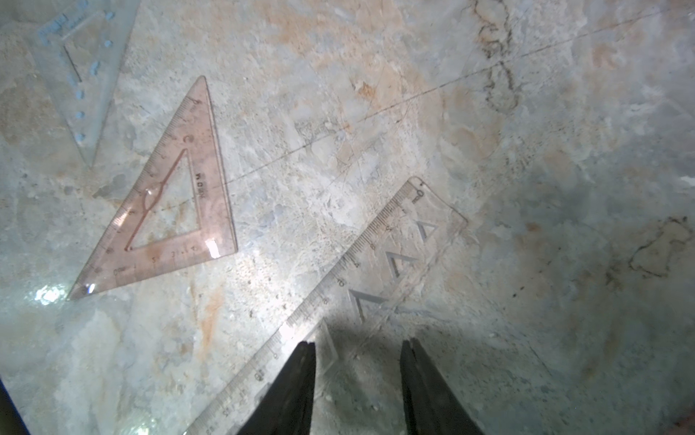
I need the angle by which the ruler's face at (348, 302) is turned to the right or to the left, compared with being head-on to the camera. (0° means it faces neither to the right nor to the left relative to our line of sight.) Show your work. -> Normal (right, down, forward): (-0.08, -0.07, -0.99)
Result: 4° left
